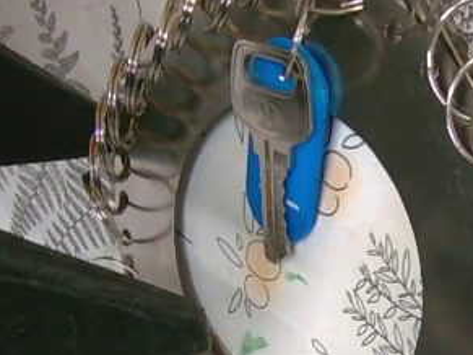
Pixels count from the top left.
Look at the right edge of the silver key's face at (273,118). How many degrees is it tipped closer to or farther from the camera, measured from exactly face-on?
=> 39° closer to the camera
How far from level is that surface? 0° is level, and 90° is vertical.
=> 5°
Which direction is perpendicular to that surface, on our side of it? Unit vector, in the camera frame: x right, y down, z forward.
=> (-0.66, 0.12, -0.74)
